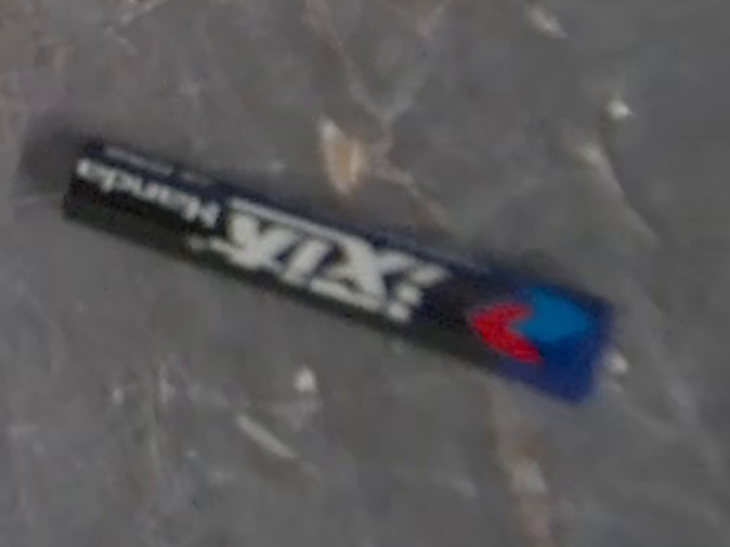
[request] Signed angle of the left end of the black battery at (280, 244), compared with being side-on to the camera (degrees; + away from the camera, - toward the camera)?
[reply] 0
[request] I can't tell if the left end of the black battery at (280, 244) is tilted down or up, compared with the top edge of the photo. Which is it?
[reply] up
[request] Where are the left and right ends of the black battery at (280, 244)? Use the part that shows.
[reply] (31, 154) and (609, 361)
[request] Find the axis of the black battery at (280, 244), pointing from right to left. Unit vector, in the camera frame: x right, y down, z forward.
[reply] x=-0.94, y=-0.34, z=-0.04
